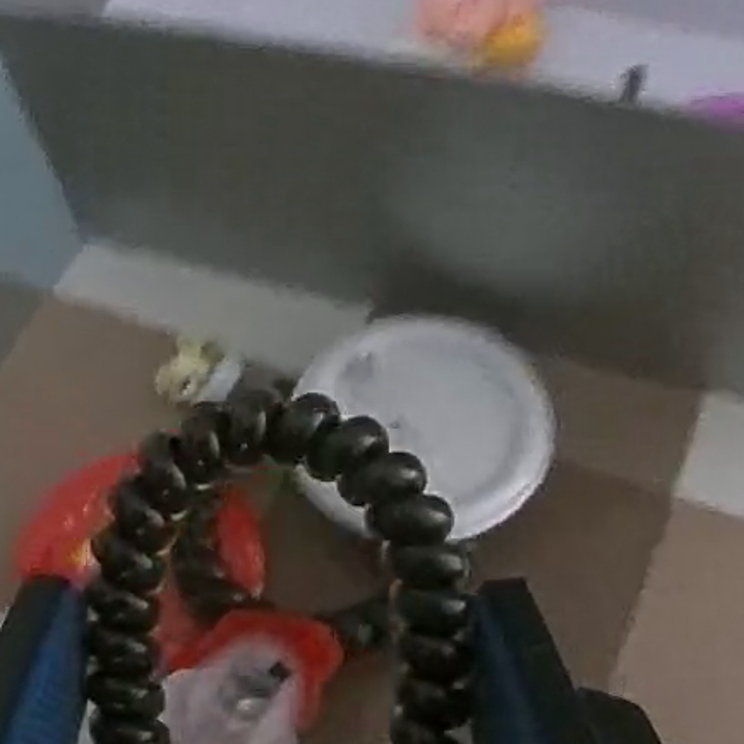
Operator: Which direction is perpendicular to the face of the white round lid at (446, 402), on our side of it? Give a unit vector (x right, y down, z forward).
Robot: [-0.04, -0.53, -0.85]
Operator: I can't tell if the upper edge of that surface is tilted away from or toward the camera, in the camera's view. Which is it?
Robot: Away
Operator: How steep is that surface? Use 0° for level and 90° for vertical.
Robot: 3°
